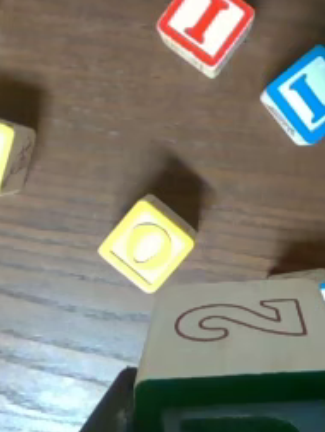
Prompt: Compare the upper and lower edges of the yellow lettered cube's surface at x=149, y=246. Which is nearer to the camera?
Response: upper

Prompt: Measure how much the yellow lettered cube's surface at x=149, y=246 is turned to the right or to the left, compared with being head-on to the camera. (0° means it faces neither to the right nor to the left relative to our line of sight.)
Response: left by 7 degrees

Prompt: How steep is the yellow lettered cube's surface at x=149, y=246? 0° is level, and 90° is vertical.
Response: 0 degrees

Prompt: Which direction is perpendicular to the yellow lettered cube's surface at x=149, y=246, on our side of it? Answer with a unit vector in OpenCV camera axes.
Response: (-0.09, 0.11, -0.99)

